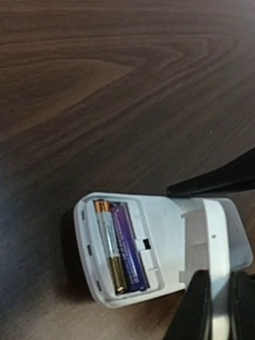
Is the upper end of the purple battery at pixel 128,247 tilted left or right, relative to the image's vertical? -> left
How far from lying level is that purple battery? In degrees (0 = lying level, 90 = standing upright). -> 3°
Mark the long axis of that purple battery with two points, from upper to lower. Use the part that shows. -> 118,203 and 139,291
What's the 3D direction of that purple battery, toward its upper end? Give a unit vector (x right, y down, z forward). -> [-0.18, -0.92, 0.35]
